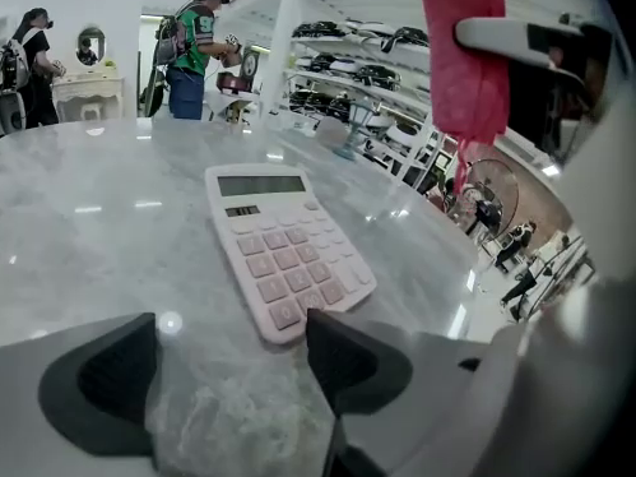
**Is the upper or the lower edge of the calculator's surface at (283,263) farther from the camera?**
the upper edge

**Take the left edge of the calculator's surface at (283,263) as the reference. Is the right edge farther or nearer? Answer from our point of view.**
farther

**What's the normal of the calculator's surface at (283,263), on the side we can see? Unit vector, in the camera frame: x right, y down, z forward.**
(0.52, -0.60, -0.61)

